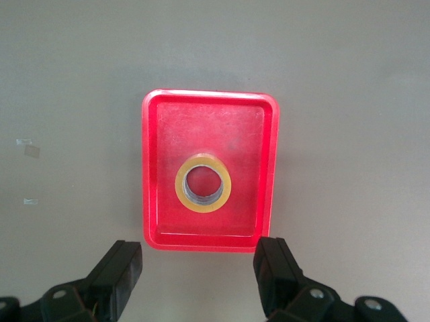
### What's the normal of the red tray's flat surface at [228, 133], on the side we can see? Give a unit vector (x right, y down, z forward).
(0.00, 0.19, -0.98)

